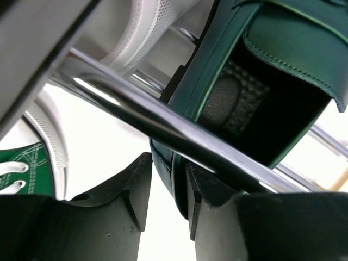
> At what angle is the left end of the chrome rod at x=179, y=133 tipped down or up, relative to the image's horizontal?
Up by 30°
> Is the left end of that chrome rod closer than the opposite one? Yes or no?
Yes
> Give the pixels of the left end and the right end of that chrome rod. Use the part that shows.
x=59, y=63 and x=301, y=204
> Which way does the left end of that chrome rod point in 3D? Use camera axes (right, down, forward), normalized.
[-0.85, -0.49, -0.20]
